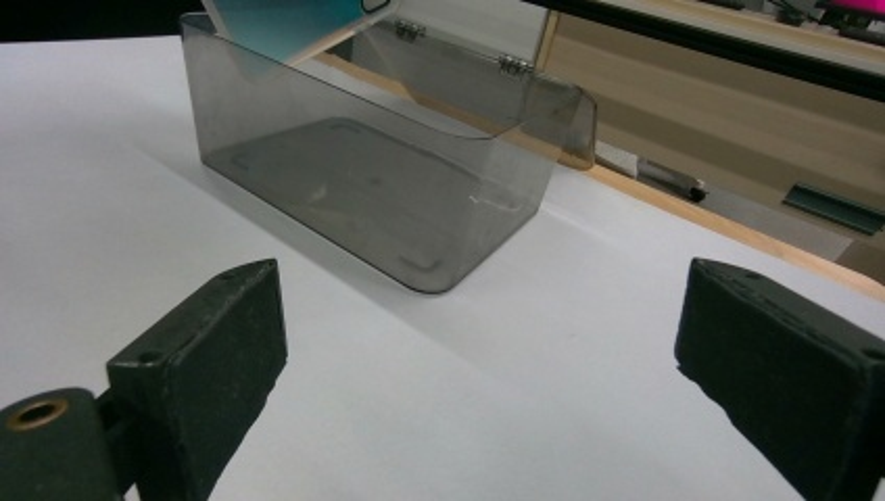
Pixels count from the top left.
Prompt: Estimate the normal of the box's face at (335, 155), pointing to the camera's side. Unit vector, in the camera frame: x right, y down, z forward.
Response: (-0.54, 0.45, -0.71)

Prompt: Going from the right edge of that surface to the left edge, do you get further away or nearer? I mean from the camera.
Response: Further away.

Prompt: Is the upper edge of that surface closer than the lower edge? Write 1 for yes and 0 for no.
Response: 1

